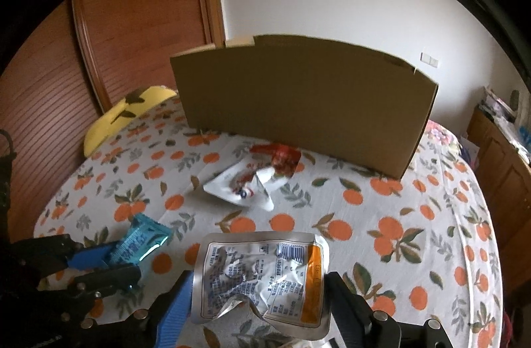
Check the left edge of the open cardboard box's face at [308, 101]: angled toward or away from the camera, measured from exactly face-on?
away from the camera
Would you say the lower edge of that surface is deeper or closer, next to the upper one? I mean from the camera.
deeper
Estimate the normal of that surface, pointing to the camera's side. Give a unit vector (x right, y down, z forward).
[-0.42, 0.65, -0.64]
